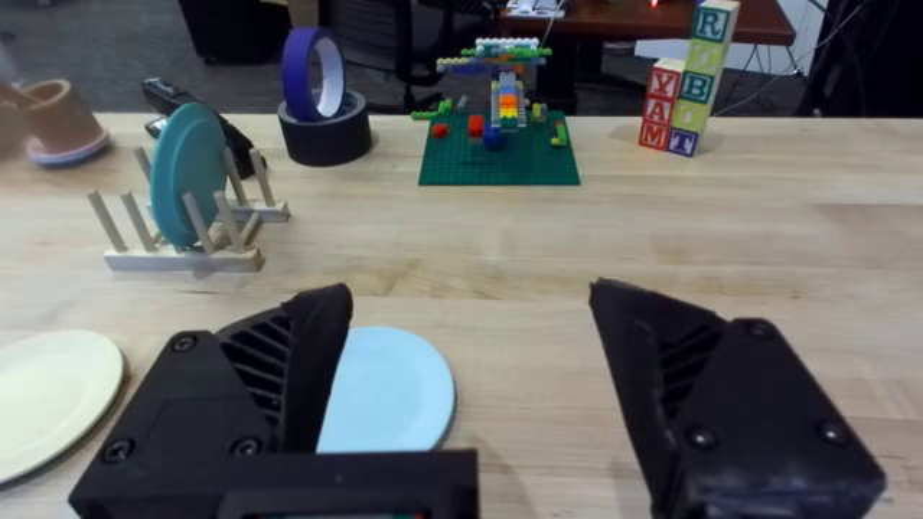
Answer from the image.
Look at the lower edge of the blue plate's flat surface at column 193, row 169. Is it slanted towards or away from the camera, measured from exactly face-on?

Away.

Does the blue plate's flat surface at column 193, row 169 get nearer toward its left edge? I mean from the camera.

Yep.

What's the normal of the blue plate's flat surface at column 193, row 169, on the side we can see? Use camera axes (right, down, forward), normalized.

[0.99, 0.13, -0.01]

